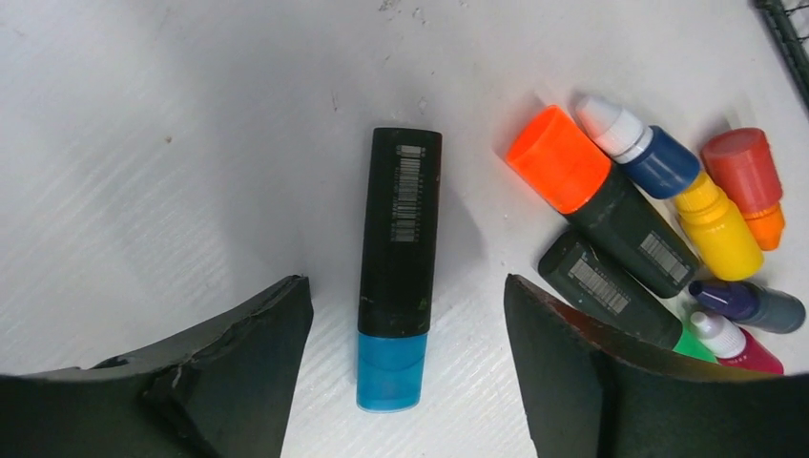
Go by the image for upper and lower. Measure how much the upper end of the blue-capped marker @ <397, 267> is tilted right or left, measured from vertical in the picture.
right by 5 deg
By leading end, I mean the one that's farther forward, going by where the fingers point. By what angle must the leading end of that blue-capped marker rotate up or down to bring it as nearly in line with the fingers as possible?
turn it down by 50 deg
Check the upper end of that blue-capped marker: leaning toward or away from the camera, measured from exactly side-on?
toward
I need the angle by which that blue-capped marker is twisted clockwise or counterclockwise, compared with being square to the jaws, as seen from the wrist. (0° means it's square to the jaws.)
clockwise by 7 deg
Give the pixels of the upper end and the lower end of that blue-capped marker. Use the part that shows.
<409, 129> and <385, 412>
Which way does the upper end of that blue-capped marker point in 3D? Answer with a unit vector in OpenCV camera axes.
x=0.09, y=-0.98, z=-0.16
